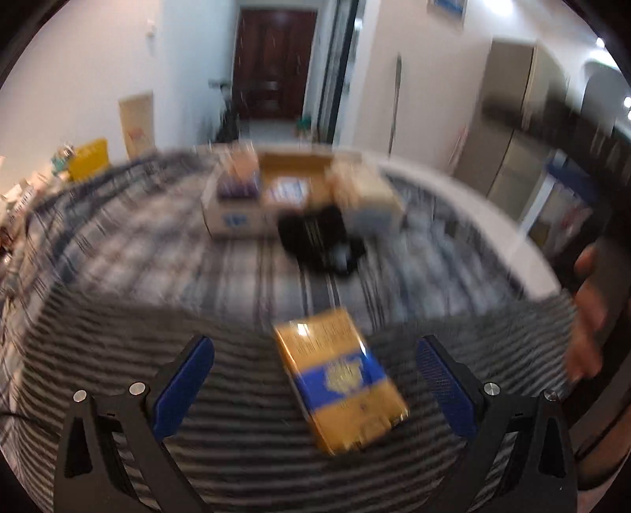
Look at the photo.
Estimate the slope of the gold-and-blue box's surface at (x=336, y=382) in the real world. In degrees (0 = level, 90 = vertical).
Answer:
0°
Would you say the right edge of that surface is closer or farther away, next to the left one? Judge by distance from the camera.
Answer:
farther away
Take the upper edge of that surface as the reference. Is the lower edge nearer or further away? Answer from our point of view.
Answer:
nearer
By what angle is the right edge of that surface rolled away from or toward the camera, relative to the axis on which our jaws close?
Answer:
away from the camera by 6°
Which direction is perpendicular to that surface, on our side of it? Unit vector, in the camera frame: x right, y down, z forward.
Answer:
[0.12, -0.73, -0.67]
